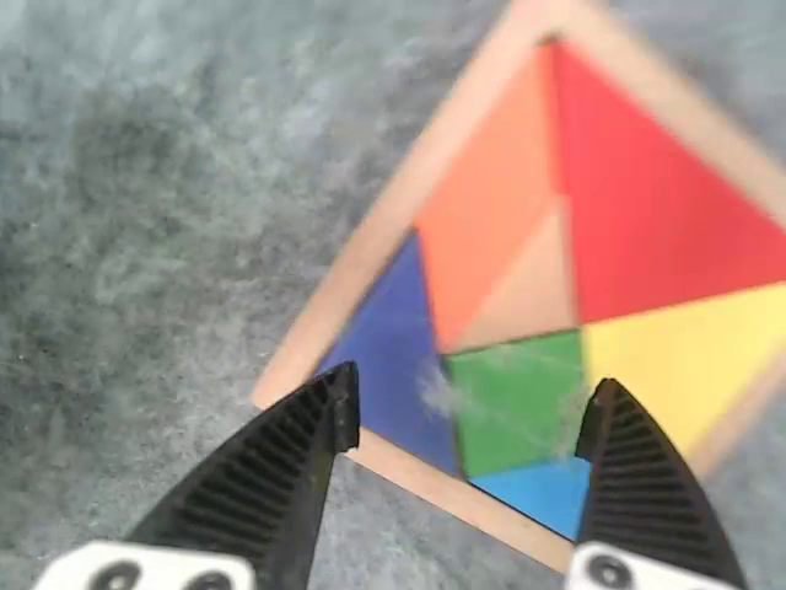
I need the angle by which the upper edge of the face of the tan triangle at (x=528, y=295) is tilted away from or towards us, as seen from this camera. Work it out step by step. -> Normal (right, down, forward): [0.03, 0.26, -0.96]
Result: 16° towards us
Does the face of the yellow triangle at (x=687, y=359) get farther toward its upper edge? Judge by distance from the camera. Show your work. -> Normal (right, down, forward): [0.09, 0.23, -0.97]
Result: no
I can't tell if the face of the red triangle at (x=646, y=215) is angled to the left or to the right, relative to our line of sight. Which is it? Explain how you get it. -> Normal (right, down, forward): [0.10, 0.23, -0.97]
Result: to the right
